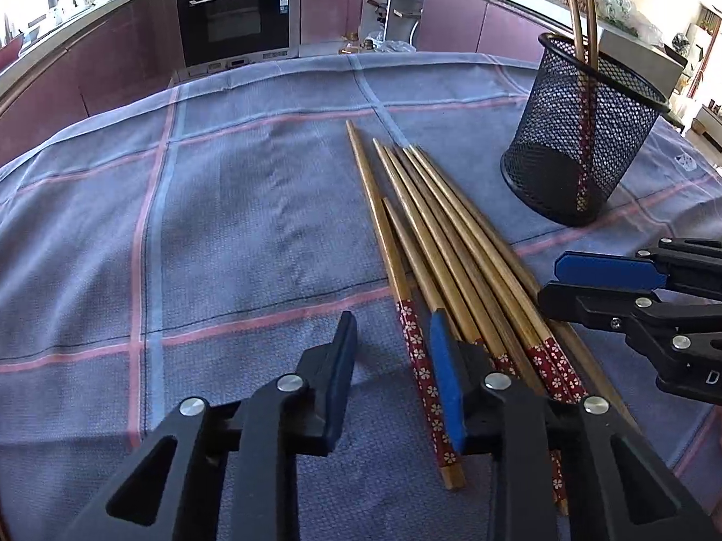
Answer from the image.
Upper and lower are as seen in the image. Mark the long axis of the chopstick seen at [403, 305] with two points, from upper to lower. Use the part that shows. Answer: [352, 119] and [456, 488]
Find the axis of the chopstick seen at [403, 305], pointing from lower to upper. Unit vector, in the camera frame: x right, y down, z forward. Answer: [-0.17, -0.82, 0.54]
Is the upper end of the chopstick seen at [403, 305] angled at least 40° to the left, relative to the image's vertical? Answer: no
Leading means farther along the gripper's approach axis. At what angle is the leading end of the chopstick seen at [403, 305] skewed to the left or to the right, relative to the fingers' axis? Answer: to the left by 16°
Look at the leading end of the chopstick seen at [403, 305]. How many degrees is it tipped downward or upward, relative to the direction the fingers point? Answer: upward by 36°
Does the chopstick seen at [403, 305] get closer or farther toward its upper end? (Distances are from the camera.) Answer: farther
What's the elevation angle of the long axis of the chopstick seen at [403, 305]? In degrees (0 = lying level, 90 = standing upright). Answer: 1°
